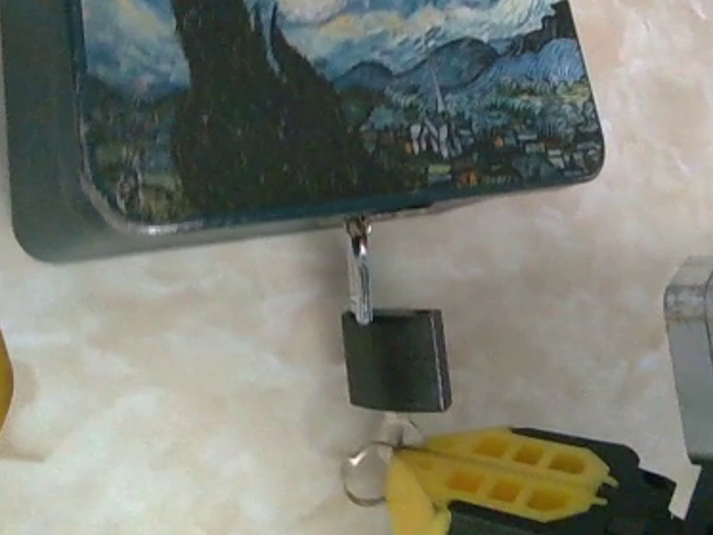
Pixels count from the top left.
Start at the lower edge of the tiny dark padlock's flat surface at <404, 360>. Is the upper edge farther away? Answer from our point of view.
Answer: No
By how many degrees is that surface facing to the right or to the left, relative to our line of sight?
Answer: To the left by 18°
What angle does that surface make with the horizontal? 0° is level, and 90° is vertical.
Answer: 59°
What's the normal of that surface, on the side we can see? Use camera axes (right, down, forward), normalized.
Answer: (-0.35, 0.21, -0.91)
